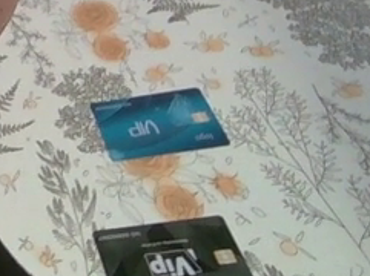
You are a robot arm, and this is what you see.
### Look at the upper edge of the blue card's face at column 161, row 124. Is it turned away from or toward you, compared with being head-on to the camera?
away

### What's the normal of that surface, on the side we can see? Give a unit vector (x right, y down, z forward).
x=0.13, y=-0.59, z=-0.80

